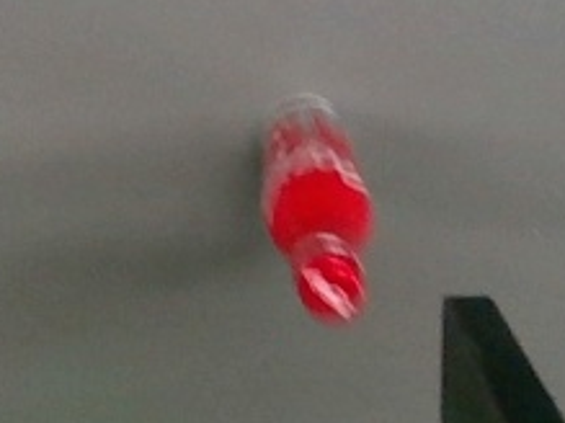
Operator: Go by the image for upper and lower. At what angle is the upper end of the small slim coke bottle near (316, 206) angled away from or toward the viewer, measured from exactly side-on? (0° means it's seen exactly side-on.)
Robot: Away by 61 deg.
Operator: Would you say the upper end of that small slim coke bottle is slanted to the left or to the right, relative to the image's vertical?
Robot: Left.
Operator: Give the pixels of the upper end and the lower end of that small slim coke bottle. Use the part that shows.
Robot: (298, 96) and (334, 323)
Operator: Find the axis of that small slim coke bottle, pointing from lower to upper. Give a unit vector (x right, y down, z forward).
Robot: [-0.05, -0.51, 0.86]
